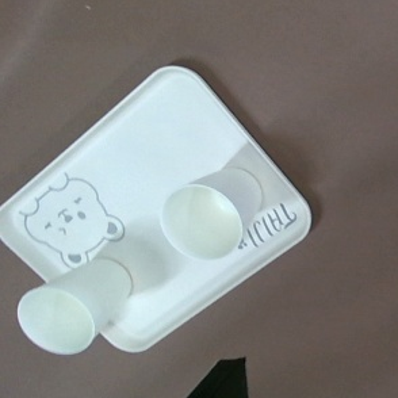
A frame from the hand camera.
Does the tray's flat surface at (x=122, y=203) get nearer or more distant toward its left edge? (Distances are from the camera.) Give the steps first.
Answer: Normal (right, down, forward): x=-0.43, y=0.37, z=-0.82
Result: more distant
